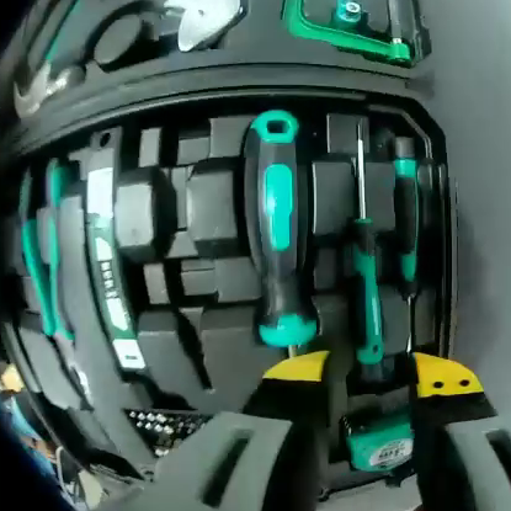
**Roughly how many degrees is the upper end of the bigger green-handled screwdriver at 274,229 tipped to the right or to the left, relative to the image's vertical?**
6° to the left

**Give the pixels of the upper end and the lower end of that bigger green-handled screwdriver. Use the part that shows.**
270,110 and 293,347

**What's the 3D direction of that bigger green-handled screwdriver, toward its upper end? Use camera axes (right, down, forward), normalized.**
(-0.13, -0.98, -0.13)

